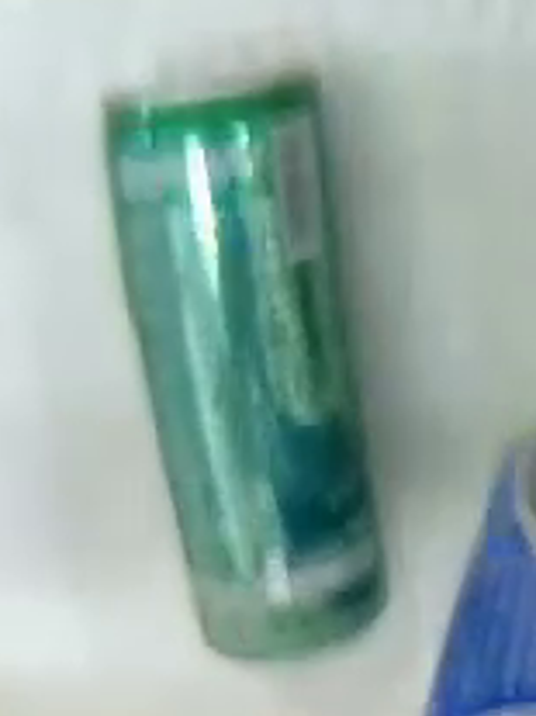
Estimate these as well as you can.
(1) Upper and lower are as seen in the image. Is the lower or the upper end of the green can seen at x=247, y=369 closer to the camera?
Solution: the upper end
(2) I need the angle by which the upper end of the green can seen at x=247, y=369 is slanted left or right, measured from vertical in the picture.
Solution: left by 11 degrees
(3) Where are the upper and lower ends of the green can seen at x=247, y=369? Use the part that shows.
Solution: x=205, y=84 and x=310, y=651
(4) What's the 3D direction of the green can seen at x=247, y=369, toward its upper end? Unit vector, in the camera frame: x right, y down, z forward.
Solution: x=-0.18, y=-0.95, z=-0.25
